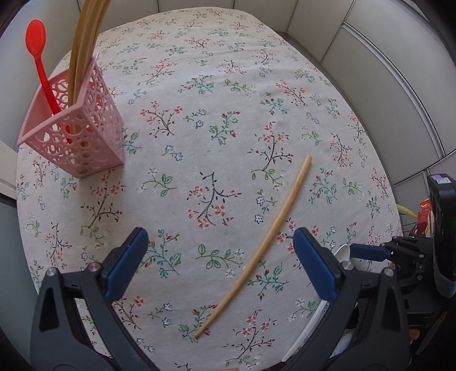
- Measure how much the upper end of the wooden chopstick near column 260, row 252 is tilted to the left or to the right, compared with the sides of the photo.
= Right by 32 degrees.
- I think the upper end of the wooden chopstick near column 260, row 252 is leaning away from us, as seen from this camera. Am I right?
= Yes.
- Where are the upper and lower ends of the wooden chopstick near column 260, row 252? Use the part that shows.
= column 310, row 155 and column 194, row 337
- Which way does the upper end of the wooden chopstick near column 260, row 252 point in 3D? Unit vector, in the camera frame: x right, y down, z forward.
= x=0.55, y=-0.77, z=0.32
